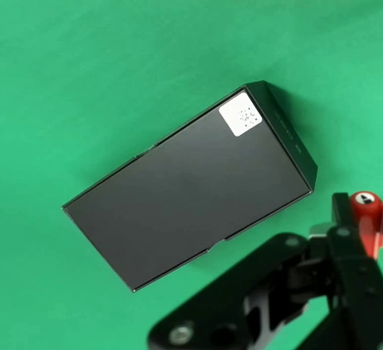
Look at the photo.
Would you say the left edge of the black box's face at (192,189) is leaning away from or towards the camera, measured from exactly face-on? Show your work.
Normal (right, down, forward): [-0.37, 0.29, -0.88]
Result: away
